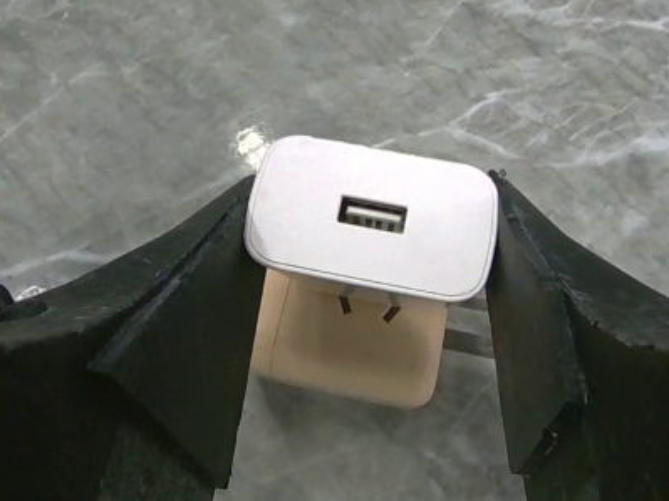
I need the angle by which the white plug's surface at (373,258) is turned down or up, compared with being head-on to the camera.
Up by 4°

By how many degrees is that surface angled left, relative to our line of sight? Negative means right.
1

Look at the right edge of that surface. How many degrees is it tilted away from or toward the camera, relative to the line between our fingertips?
Away by 2°

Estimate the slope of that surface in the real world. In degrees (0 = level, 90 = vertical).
7°

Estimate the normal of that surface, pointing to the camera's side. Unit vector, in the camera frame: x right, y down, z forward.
[-0.07, -0.08, -0.99]

